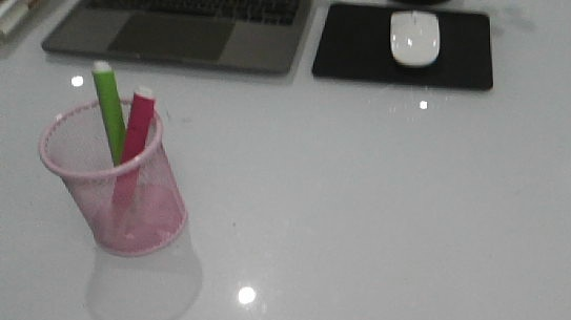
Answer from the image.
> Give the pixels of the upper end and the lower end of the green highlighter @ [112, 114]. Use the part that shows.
[102, 61] and [120, 164]
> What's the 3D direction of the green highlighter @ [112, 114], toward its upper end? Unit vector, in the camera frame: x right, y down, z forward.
(-0.02, -0.96, -0.28)
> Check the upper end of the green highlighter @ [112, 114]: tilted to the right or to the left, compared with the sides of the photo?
to the left
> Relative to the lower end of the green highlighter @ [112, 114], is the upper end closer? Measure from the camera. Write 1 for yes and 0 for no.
1
